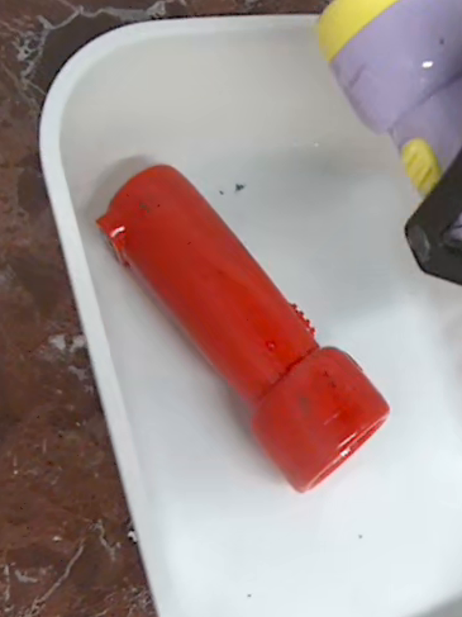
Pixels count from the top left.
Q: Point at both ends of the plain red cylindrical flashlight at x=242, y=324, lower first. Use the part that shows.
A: x=348, y=457 and x=128, y=181
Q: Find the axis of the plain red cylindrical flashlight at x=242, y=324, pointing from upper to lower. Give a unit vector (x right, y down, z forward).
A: x=0.62, y=0.73, z=-0.28
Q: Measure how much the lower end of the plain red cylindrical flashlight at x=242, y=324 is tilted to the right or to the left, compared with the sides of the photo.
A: 39 degrees right
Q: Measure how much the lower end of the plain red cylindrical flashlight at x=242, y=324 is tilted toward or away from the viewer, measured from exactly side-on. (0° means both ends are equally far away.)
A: 16 degrees toward
